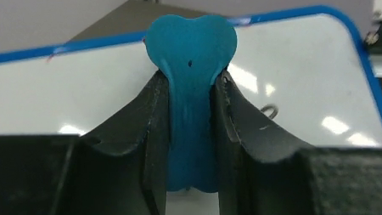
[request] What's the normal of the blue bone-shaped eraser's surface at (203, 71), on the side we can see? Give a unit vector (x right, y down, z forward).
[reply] x=-0.01, y=0.00, z=-1.00
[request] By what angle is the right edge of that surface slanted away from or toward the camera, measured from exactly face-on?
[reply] 2° away from the camera.
